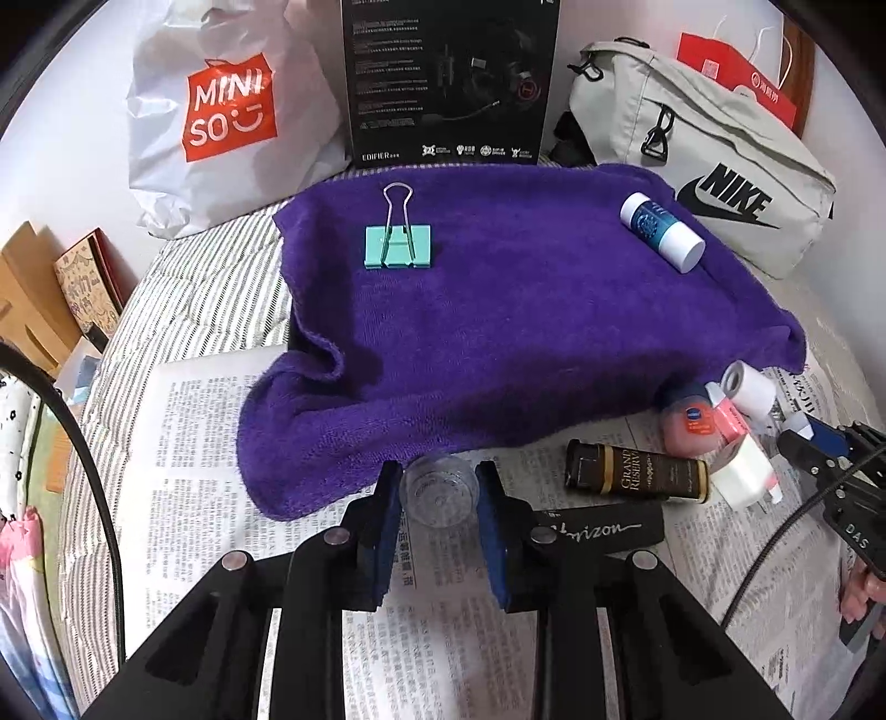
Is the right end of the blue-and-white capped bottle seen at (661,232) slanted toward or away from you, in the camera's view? toward me
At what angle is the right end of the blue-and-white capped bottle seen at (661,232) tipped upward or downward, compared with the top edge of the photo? downward by 40°
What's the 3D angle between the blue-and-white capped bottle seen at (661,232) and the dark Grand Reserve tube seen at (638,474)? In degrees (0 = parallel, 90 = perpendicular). 57°
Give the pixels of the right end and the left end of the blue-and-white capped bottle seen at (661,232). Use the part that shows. (697,264) and (623,202)
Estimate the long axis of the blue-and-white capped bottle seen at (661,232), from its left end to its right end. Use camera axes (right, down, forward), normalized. x=0.40, y=0.74, z=-0.55
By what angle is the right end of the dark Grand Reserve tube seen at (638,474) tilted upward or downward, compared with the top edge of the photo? downward by 4°
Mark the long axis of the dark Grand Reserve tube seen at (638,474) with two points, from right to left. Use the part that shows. (711,478) and (563,467)
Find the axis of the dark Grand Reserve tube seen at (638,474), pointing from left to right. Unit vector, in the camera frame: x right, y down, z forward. x=0.98, y=0.13, z=-0.11
